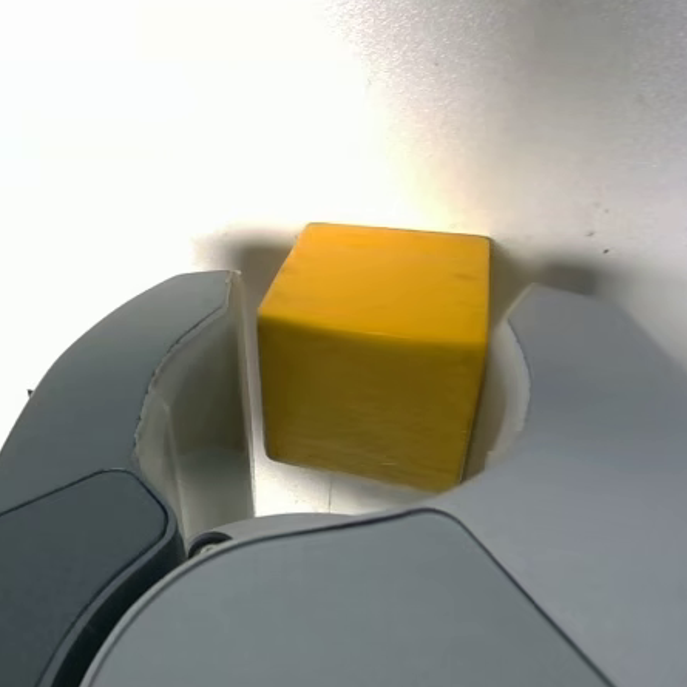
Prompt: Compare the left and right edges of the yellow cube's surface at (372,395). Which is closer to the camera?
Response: the right edge

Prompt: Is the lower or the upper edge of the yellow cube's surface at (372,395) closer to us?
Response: the upper edge

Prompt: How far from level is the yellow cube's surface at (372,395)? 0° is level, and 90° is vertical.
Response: 6 deg

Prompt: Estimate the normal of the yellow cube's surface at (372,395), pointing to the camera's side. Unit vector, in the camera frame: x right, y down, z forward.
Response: x=-0.21, y=0.50, z=-0.84

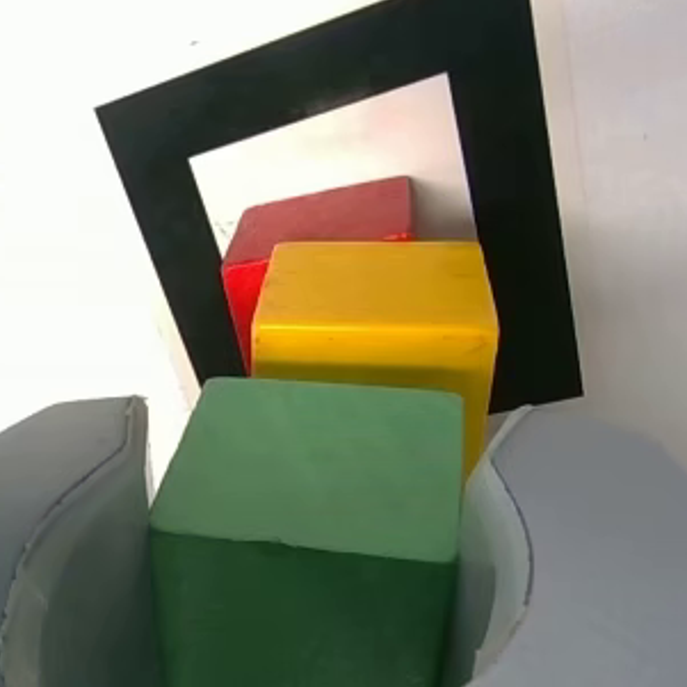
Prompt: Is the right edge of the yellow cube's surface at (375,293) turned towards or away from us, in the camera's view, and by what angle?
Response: towards us by 2 deg

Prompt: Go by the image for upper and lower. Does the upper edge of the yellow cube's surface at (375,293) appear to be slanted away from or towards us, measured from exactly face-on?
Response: away from us

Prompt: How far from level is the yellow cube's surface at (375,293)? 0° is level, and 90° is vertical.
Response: 88 deg

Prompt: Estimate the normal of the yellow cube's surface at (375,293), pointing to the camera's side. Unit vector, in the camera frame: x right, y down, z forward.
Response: x=-0.03, y=-0.88, z=-0.47

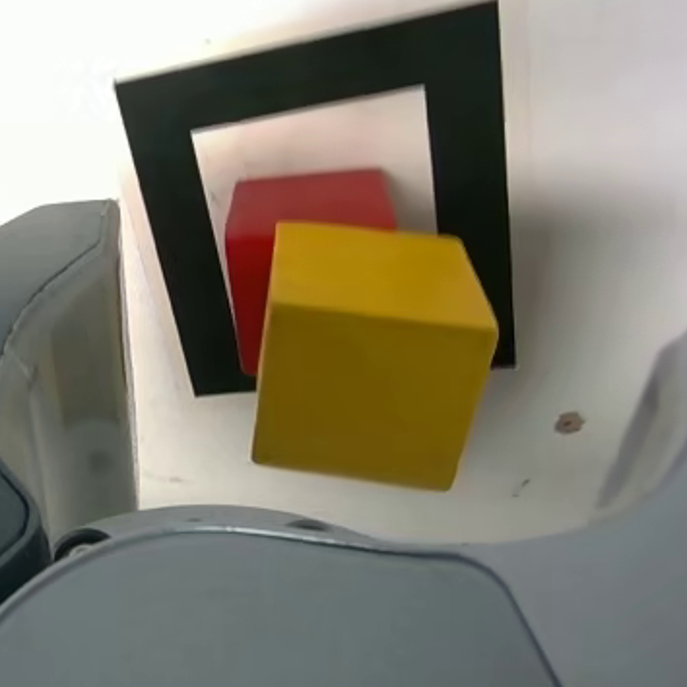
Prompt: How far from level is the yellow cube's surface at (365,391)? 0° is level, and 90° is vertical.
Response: 2 deg

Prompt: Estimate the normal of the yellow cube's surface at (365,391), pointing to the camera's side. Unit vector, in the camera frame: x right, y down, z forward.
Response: x=0.01, y=0.51, z=-0.86

